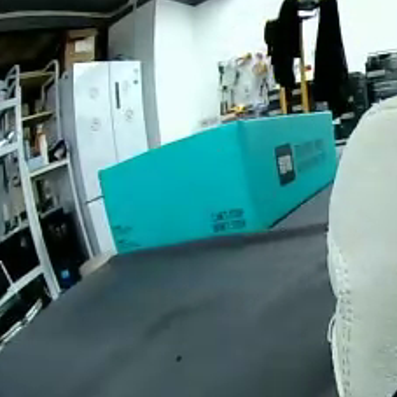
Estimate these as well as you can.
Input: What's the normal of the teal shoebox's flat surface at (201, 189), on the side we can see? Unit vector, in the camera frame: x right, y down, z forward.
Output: x=-0.59, y=0.25, z=-0.77
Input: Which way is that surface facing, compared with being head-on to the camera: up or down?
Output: Down.
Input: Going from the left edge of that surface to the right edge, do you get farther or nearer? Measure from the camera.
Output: Nearer.
